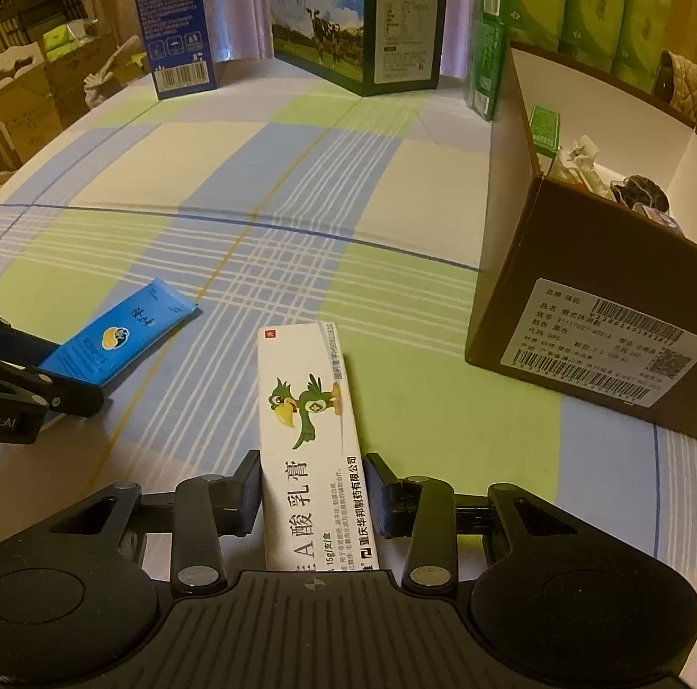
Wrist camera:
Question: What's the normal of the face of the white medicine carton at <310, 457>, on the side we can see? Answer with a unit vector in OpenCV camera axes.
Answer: x=0.02, y=-0.62, z=-0.79

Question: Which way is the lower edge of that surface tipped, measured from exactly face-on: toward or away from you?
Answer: Toward.

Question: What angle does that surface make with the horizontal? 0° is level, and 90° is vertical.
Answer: 4 degrees.

